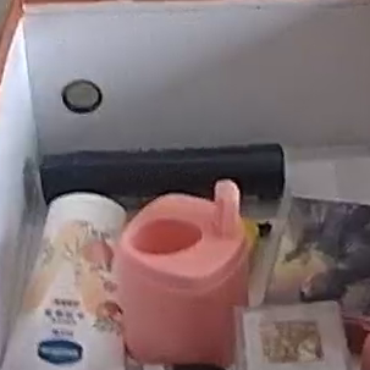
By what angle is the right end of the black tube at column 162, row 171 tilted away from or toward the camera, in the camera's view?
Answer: 8 degrees toward
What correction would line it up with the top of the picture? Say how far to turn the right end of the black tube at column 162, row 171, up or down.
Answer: turn it 2 degrees down
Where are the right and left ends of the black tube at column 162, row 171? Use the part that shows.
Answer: column 284, row 166 and column 39, row 174
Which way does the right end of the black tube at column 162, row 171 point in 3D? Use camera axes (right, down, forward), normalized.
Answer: x=0.99, y=-0.04, z=-0.11
